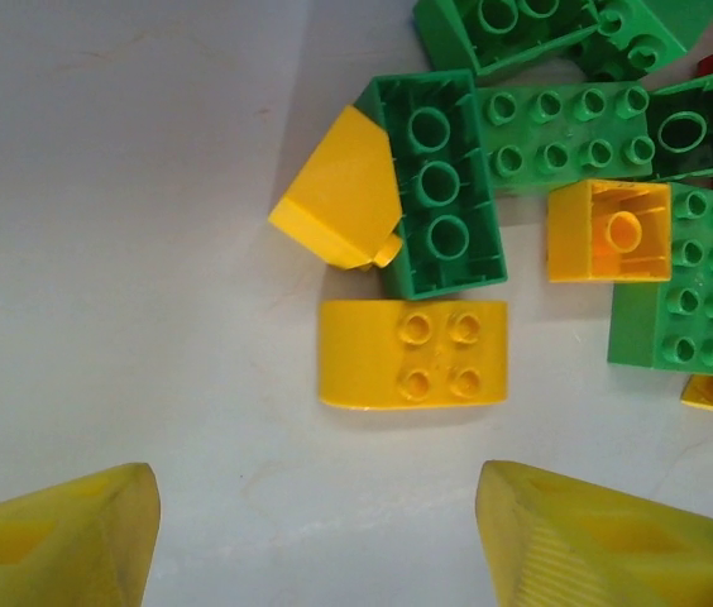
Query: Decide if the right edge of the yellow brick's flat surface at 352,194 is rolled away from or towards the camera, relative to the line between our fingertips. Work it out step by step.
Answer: Normal (right, down, forward): x=0.30, y=-0.02, z=-0.96
Line between the fingertips: x=1.00, y=-0.02, z=0.08
Result: Away.
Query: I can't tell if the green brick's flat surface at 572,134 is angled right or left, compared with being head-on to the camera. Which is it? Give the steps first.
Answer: Normal (right, down, forward): x=0.29, y=-0.02, z=-0.96
Result: Right.
